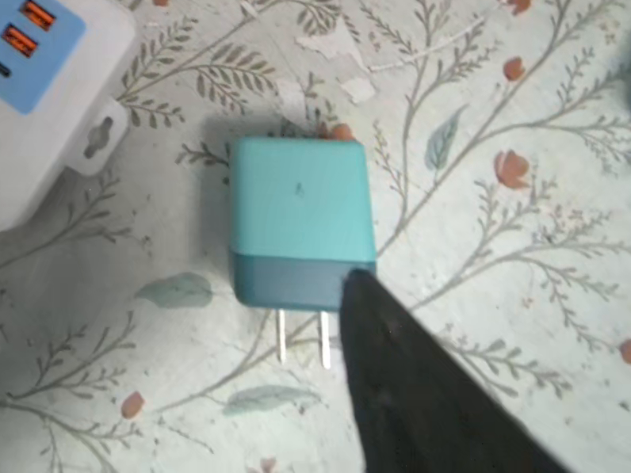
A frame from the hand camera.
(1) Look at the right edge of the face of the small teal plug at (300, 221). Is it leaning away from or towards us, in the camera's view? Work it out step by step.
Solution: Normal (right, down, forward): x=0.19, y=0.11, z=-0.98
Result: away
